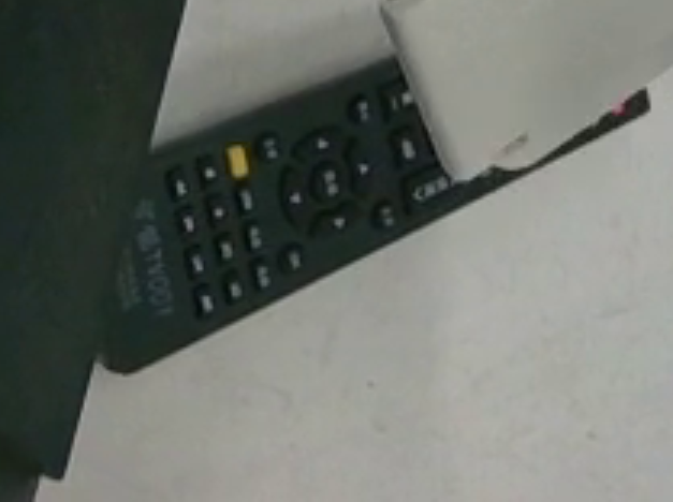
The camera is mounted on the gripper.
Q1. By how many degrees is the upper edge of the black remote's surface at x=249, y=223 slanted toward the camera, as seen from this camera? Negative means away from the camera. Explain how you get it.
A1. Normal (right, down, forward): (0.52, 0.14, -0.84)
Result: 8

